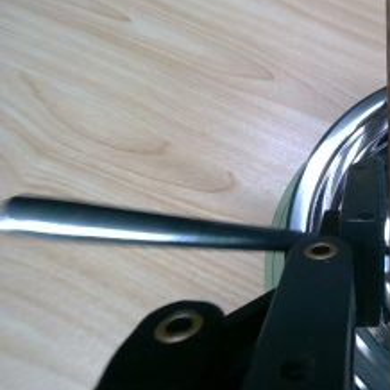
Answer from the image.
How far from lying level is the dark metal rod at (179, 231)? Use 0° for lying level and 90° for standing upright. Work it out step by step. Ends: left (0, 214); right (311, 243)
Axis, right to left (right, down, forward): x=-0.98, y=-0.16, z=-0.13
Up: x=-0.37, y=-0.37, z=-0.85
Result: 32 deg.
